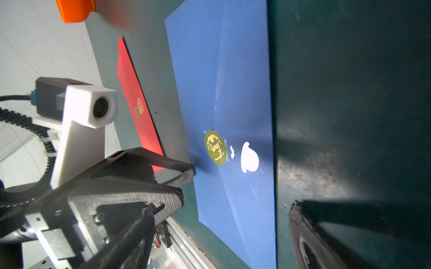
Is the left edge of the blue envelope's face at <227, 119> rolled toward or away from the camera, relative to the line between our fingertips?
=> away
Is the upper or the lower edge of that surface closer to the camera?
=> upper
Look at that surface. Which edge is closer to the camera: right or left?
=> right
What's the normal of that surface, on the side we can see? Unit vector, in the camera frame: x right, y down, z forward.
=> (-0.73, 0.26, -0.63)
